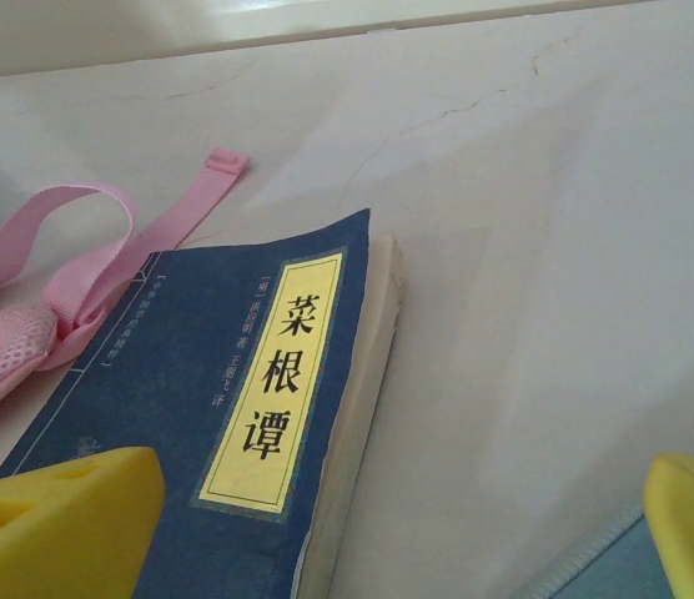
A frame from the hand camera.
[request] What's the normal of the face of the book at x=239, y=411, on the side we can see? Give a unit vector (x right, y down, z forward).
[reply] (-0.38, -0.56, -0.73)
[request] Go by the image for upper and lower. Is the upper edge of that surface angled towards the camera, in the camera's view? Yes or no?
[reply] No.
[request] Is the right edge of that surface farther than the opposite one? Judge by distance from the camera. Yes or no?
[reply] No.
